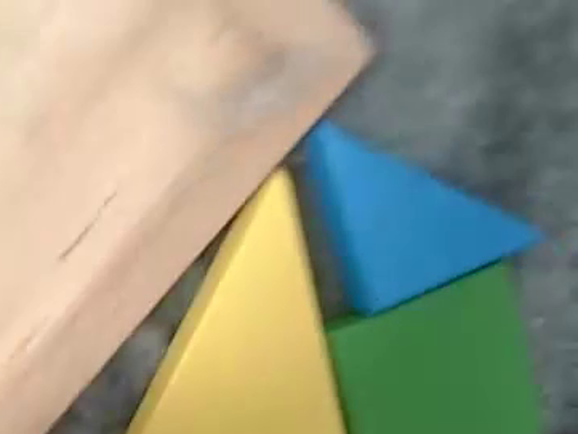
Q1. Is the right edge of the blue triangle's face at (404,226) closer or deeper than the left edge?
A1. deeper

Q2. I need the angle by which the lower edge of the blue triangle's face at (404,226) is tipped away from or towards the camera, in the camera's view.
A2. 3 deg away

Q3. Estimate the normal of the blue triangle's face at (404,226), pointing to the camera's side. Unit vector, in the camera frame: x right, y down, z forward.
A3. [0.41, 0.02, -0.91]

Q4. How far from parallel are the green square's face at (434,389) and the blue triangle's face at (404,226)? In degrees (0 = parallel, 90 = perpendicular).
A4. 4 deg

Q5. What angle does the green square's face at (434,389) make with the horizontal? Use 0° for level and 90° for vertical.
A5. 1 deg

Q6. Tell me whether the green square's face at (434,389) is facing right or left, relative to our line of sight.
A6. right

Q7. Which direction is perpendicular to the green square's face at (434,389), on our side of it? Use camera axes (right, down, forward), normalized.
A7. [0.35, 0.06, -0.93]

